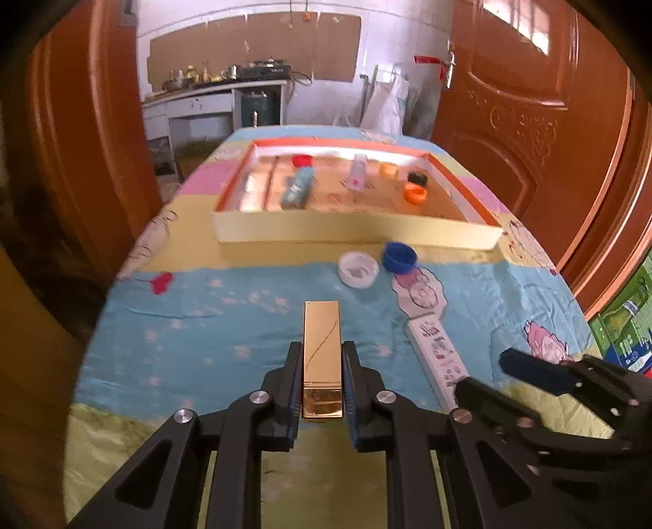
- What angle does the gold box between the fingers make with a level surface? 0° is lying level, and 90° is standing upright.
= 5°
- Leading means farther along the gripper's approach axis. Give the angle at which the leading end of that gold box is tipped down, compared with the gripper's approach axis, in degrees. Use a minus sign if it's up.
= -40
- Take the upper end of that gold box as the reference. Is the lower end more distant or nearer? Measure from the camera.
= nearer
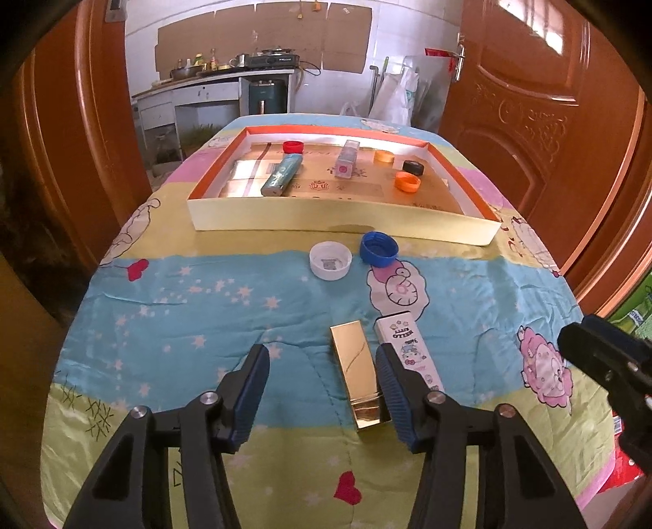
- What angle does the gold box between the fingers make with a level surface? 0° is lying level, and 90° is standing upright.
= 1°
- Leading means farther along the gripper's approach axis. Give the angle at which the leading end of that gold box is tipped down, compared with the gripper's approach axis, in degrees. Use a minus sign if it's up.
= -38
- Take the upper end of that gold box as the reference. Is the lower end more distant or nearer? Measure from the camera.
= nearer
